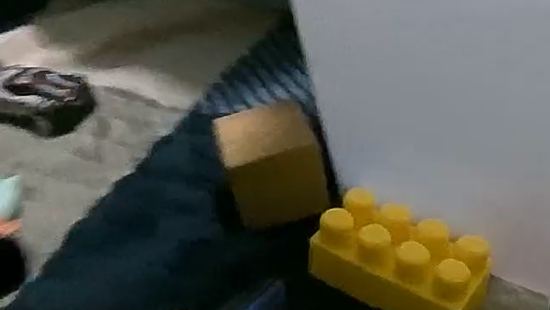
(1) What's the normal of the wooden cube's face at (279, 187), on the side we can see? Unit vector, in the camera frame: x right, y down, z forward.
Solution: (0.14, 0.51, -0.85)
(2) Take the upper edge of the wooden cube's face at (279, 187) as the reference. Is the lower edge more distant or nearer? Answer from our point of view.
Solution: more distant
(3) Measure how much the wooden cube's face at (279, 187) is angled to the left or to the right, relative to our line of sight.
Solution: 11 degrees right
